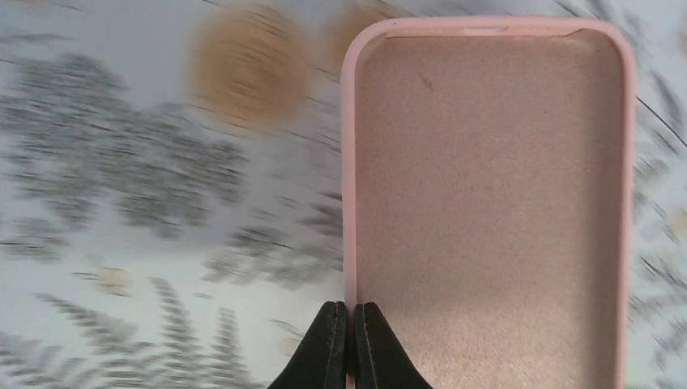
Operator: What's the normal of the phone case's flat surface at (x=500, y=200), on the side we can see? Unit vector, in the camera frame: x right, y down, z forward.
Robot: x=0.04, y=0.10, z=-0.99
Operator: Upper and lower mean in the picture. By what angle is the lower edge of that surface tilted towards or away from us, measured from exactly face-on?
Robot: 7 deg away
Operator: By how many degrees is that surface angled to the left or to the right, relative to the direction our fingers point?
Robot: 4 deg right
